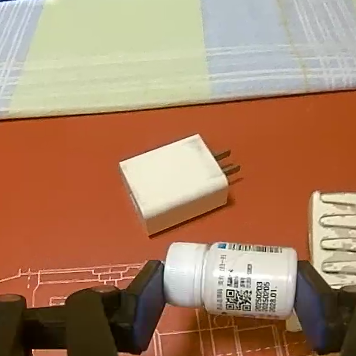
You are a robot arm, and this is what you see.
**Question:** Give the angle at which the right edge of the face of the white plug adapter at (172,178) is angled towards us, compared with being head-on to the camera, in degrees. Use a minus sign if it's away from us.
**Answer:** 2

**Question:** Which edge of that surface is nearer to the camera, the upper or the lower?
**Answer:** lower

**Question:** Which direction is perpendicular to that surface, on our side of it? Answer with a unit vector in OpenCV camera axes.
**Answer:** x=-0.02, y=-0.54, z=-0.84

